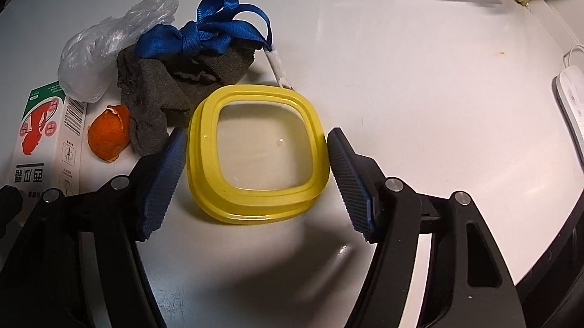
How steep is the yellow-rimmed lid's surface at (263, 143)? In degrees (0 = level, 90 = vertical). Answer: 0°
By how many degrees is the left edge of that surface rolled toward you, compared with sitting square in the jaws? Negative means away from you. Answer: -3
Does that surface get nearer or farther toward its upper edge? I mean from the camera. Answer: farther
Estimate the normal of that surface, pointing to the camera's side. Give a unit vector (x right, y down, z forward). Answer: x=0.06, y=-0.32, z=-0.94
